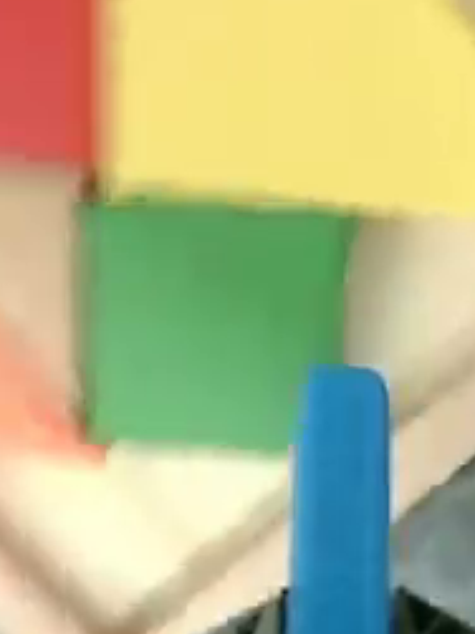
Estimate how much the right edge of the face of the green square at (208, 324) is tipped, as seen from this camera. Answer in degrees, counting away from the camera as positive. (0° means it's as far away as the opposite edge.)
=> -15
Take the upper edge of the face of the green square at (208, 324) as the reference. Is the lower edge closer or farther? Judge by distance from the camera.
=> farther
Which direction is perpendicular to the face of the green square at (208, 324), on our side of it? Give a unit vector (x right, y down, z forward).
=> x=-0.23, y=0.19, z=-0.96
